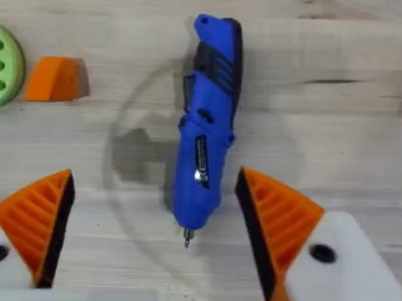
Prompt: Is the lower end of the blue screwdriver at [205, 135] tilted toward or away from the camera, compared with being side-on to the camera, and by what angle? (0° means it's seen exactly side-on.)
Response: 3 degrees away from the camera

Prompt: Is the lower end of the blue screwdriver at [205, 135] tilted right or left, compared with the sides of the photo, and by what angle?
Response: 9 degrees left

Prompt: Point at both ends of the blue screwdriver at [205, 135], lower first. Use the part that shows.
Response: [186, 247] and [225, 16]

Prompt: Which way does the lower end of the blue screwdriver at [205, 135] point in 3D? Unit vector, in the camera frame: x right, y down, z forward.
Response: [-0.16, 0.98, 0.10]

